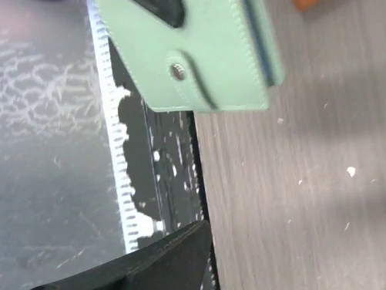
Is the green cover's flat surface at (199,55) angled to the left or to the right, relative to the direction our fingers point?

To the left.

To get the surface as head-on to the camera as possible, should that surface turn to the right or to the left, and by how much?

Turn it to the right by 46°.

